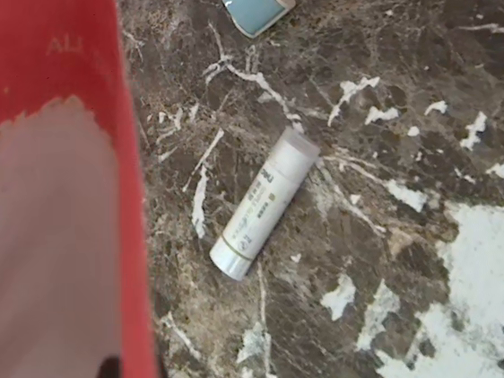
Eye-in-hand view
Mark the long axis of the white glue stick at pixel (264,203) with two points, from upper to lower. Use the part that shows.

(304,137) and (222,271)

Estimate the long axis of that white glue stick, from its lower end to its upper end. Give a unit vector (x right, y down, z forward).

x=0.55, y=-0.81, z=-0.21

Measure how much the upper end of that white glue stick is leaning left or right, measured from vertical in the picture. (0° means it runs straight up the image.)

right by 31 degrees

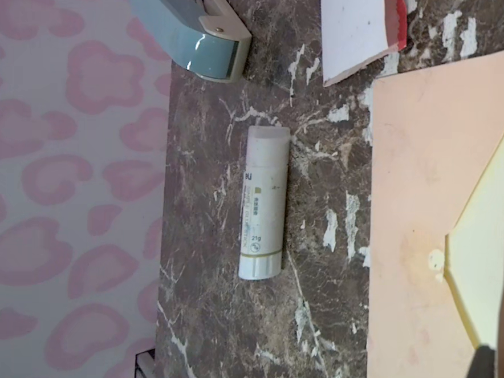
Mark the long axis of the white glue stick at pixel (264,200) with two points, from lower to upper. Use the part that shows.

(259,279) and (270,126)

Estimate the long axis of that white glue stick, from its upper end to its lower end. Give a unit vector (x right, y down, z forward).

x=-0.03, y=0.99, z=0.14

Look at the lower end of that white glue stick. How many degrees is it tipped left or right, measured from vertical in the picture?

left by 4 degrees

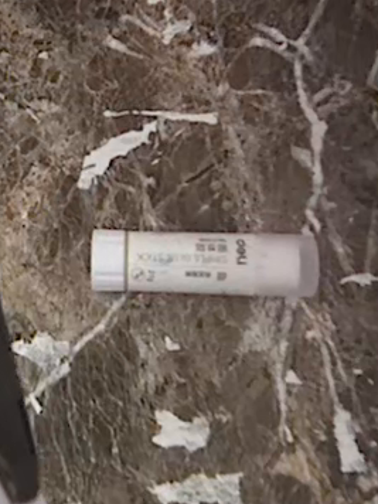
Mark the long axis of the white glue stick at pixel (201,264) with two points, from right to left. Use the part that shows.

(317,267) and (90,261)

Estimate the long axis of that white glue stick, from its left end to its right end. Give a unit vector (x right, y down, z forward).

x=1.00, y=0.02, z=0.06

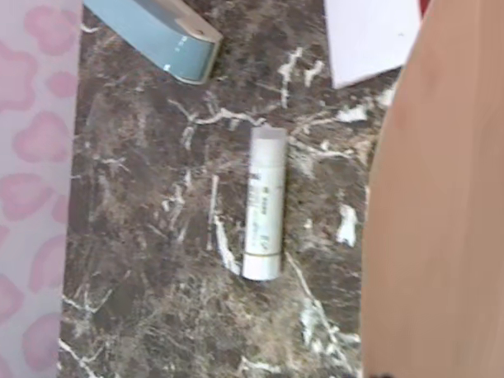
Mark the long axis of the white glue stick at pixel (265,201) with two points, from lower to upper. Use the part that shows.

(261,280) and (268,127)

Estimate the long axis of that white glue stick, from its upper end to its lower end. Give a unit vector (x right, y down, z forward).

x=-0.03, y=1.00, z=0.10

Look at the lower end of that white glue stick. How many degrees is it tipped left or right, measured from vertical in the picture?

left by 3 degrees

